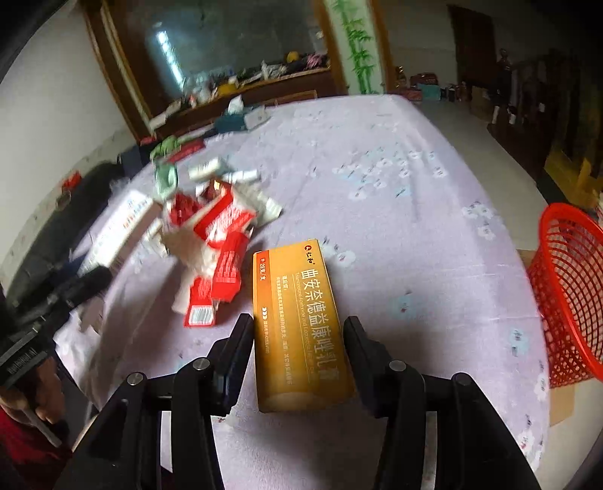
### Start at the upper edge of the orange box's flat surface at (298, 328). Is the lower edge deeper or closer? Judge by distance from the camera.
closer

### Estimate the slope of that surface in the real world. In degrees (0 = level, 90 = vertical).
7°

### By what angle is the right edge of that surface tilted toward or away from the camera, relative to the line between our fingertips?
toward the camera by 8°

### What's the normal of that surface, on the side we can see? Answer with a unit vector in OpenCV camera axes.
(-0.12, -0.72, -0.68)

